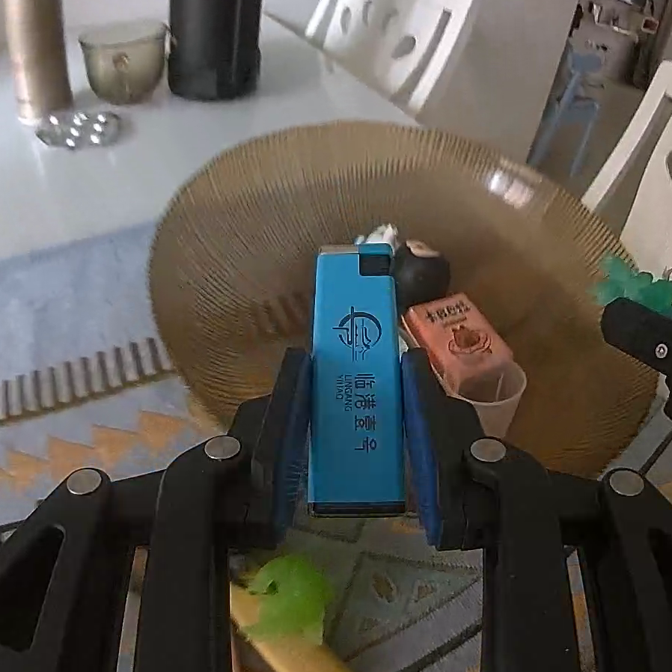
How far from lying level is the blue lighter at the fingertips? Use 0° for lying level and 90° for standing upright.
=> 9 degrees
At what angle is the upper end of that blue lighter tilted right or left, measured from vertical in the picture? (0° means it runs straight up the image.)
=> 0 degrees
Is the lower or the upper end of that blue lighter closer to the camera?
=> Lower
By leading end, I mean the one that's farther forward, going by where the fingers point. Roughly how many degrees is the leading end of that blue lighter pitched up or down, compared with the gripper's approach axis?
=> Up by 34 degrees
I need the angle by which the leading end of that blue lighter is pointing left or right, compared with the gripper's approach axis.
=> 0 degrees
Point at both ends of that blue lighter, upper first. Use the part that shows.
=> (357,243) and (359,516)
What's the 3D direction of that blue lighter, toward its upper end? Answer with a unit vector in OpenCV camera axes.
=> [0.02, -0.88, 0.48]
